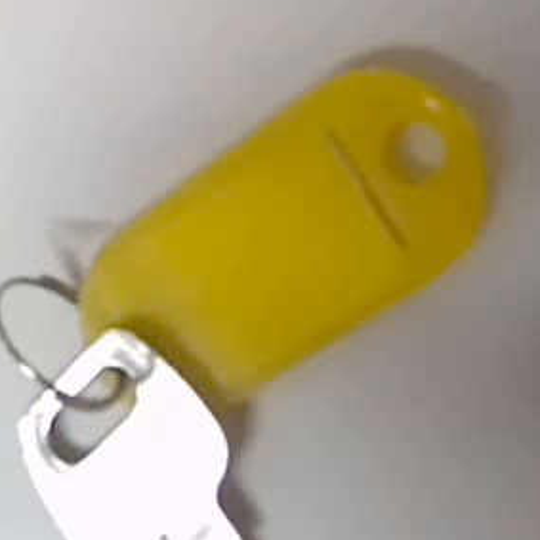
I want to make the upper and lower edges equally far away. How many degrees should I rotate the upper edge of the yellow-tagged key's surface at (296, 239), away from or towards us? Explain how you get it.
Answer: Normal (right, down, forward): x=-0.24, y=0.12, z=-0.96
Result: turn it away from us by 6 degrees
